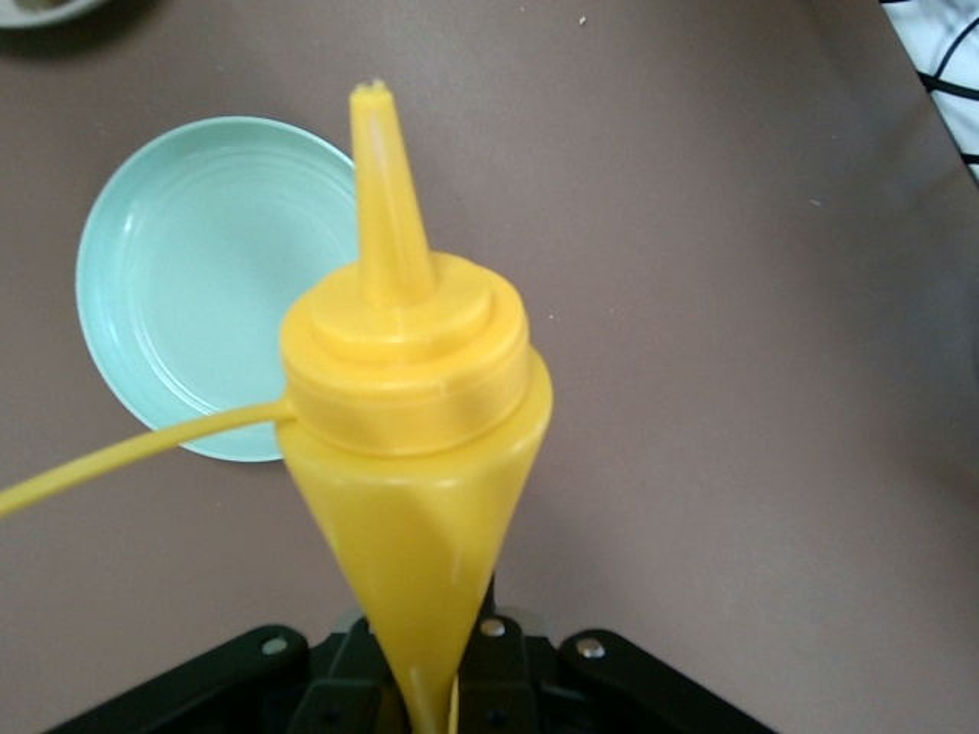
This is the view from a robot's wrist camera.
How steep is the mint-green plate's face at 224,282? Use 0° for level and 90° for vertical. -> 2°
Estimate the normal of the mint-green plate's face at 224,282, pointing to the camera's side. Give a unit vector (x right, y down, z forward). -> x=-0.01, y=0.10, z=-0.99
